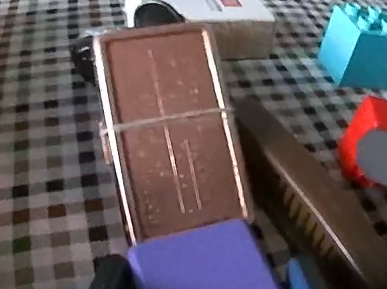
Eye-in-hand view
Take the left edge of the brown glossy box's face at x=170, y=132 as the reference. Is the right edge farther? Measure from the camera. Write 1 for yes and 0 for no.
1
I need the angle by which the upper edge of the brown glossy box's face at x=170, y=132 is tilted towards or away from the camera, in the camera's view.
away from the camera by 10 degrees
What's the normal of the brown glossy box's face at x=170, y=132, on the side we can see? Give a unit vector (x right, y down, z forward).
x=0.25, y=-0.14, z=-0.96
